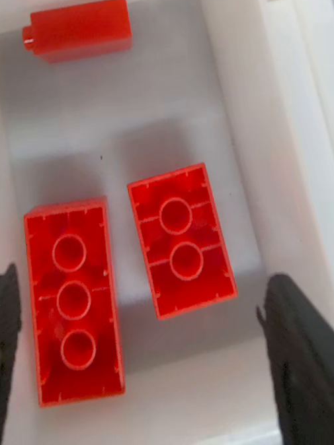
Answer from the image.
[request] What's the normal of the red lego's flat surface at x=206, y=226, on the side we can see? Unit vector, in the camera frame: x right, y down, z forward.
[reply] (0.01, 0.19, -0.98)
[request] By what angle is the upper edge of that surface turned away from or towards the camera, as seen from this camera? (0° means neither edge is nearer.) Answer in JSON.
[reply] {"direction": "towards", "degrees": 11}
